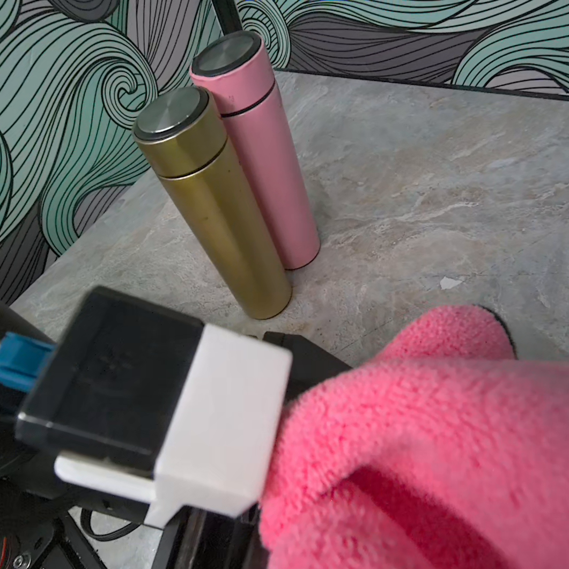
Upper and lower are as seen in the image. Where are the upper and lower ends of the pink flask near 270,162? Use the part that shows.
227,34 and 304,265
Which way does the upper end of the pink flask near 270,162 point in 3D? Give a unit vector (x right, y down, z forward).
x=-0.27, y=-0.58, z=-0.77
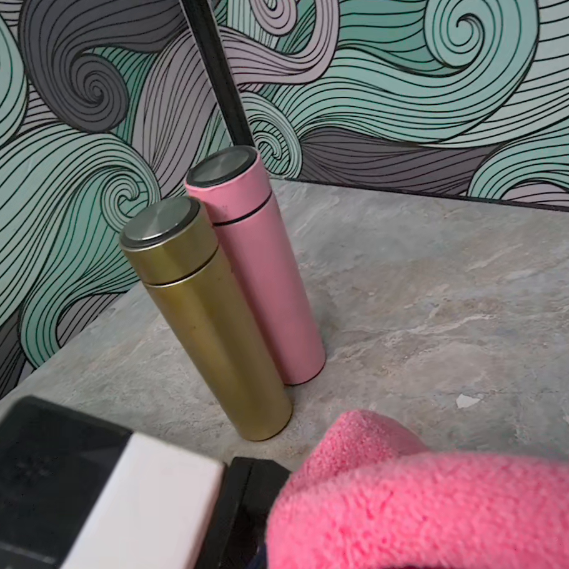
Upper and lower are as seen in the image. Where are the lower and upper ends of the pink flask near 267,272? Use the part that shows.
311,378 and 217,152
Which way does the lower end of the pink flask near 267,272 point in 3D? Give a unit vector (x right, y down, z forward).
x=0.32, y=0.75, z=0.58
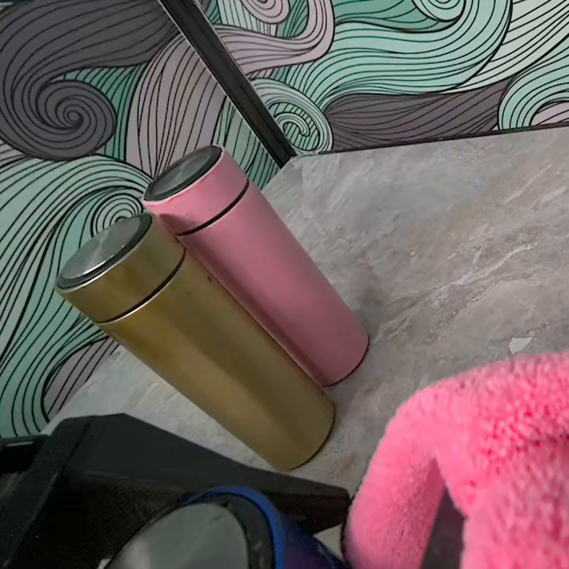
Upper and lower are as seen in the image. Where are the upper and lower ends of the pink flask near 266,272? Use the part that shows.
172,164 and 352,370
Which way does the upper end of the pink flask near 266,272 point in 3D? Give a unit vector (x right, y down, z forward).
x=-0.56, y=-0.65, z=-0.51
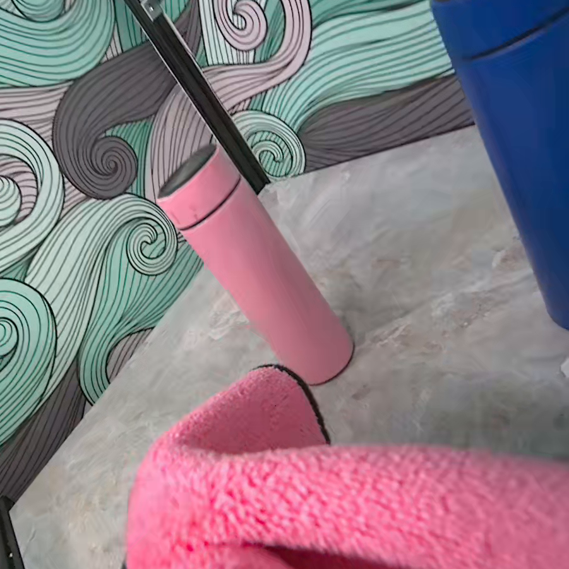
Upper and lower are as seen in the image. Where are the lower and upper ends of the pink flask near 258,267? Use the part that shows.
332,378 and 187,159
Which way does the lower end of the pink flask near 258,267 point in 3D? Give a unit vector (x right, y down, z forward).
x=0.48, y=0.72, z=0.50
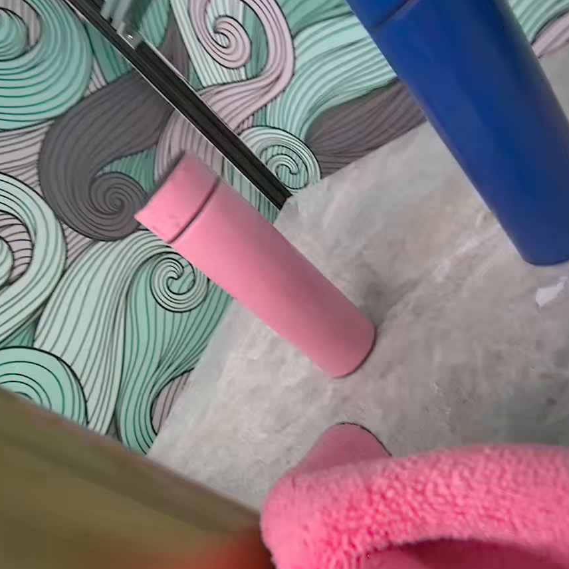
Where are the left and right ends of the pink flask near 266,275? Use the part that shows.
160,181 and 363,361
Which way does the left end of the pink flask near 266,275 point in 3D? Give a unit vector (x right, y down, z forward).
x=-0.71, y=-0.59, z=-0.38
